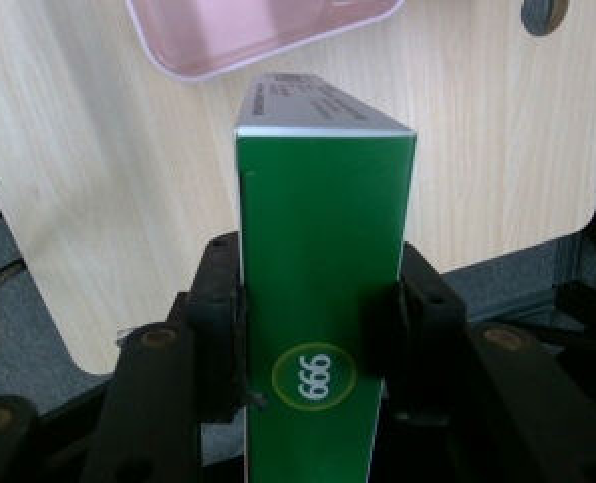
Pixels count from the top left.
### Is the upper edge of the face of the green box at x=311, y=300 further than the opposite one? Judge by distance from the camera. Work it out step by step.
Normal (right, down, forward): (0.11, 0.35, -0.93)
Result: No

